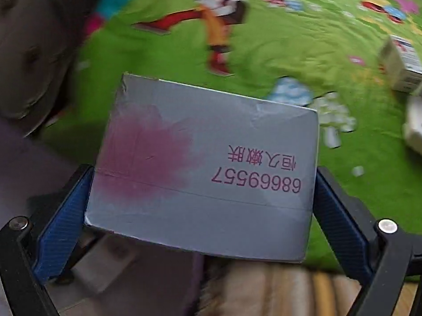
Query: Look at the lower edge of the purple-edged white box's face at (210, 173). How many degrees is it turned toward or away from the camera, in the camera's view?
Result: 7 degrees toward
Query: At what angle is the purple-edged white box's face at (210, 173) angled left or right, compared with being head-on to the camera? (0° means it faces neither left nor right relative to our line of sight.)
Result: 3 degrees right
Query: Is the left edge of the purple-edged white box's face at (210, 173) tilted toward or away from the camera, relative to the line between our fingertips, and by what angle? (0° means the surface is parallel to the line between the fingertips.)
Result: 1 degree toward
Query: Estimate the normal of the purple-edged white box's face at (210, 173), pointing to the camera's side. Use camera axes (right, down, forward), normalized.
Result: x=0.06, y=-0.17, z=-0.98
